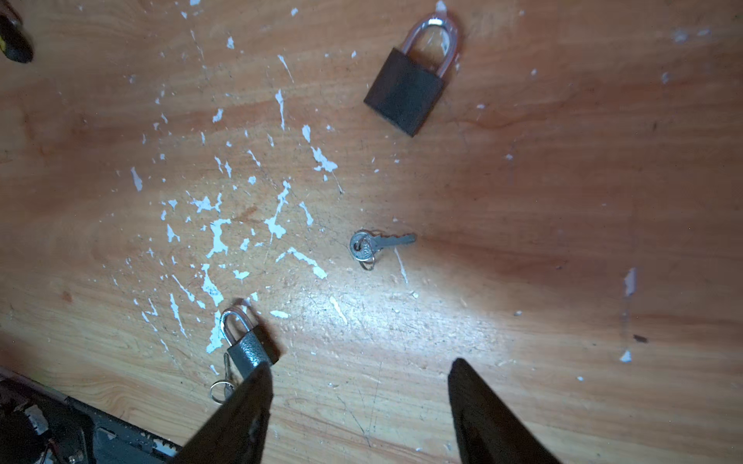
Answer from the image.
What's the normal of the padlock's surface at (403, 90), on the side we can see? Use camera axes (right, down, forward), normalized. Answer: (-0.29, 0.11, -0.95)
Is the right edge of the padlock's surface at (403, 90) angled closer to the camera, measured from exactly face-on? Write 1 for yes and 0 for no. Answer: 1
